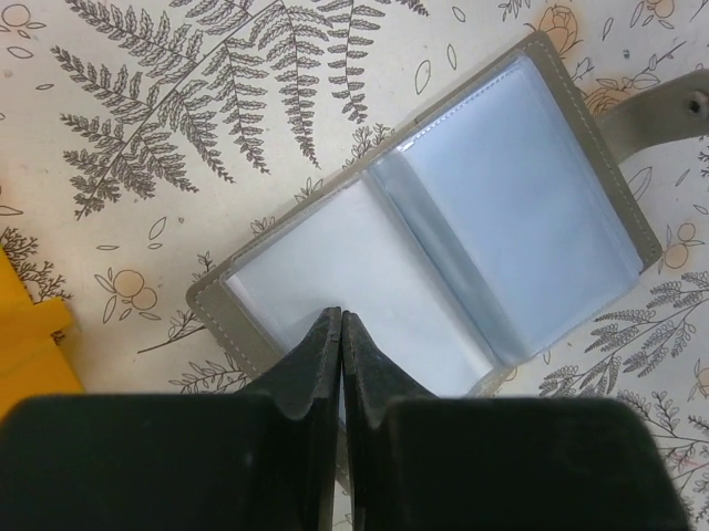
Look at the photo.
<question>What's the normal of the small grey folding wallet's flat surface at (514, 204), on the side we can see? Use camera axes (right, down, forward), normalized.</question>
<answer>[0.10, 0.11, -0.99]</answer>
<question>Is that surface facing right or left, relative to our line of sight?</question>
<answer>Right.</answer>
